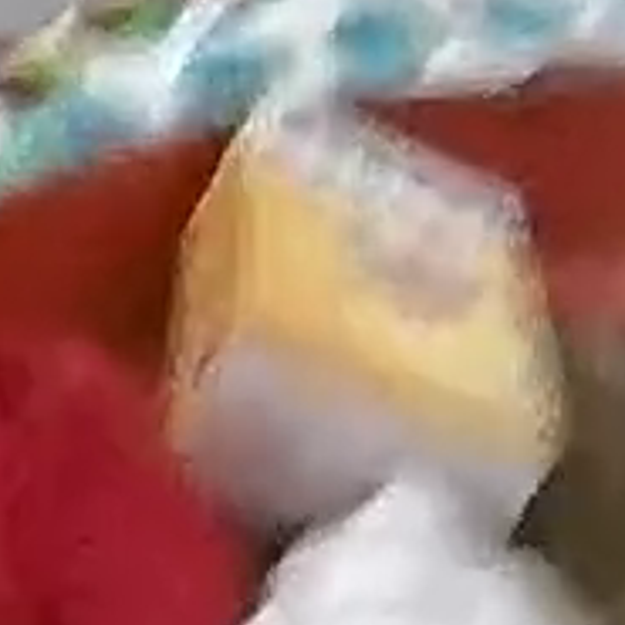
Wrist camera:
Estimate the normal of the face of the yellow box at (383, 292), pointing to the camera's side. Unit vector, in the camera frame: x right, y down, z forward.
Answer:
[0.44, -0.77, -0.46]
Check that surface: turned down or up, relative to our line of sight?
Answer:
up
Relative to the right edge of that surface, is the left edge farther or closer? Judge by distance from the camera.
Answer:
closer
